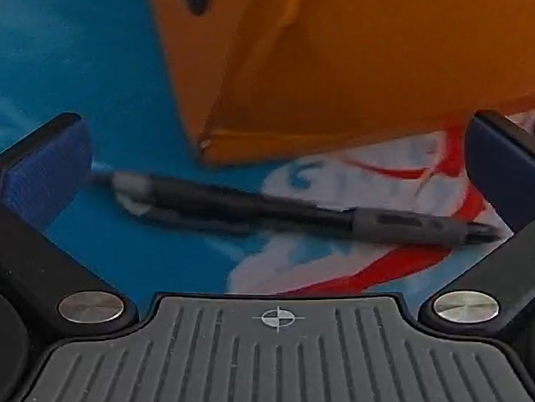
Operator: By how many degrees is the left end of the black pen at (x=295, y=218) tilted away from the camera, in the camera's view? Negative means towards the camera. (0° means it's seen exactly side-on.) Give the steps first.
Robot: Ends: left (x=91, y=185); right (x=502, y=232)
Axis, right to left (right, down, forward): [-0.98, -0.13, -0.16]
Result: -13
